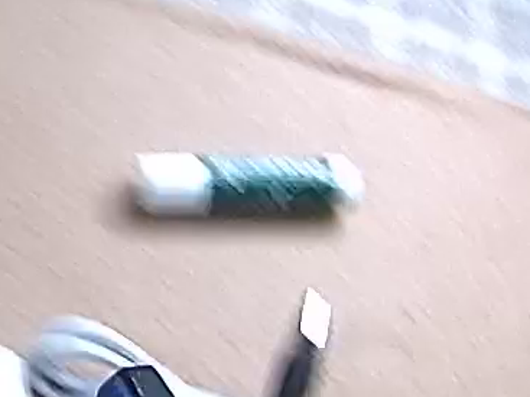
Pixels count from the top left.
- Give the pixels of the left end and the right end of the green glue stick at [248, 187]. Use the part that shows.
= [135, 186] and [361, 187]
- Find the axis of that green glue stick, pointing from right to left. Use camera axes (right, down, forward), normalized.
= x=-0.94, y=-0.01, z=-0.33
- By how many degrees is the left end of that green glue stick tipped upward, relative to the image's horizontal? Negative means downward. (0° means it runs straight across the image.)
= 0
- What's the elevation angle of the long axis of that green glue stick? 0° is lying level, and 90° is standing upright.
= 0 deg
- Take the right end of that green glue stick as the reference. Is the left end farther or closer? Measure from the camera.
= closer
